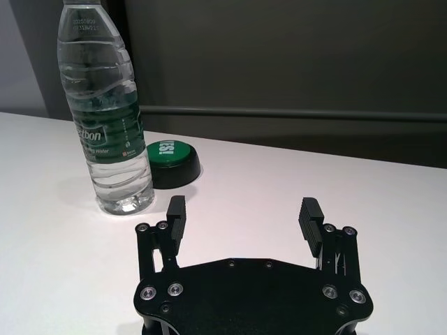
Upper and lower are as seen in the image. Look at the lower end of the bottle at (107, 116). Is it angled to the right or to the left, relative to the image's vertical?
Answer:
right
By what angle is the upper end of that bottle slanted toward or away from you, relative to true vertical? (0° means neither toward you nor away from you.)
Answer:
2° away
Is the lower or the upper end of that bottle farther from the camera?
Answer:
lower
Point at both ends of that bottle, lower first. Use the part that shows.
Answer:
(127, 214) and (82, 0)
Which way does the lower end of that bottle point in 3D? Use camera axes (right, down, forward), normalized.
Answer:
(0.00, 0.88, 0.47)
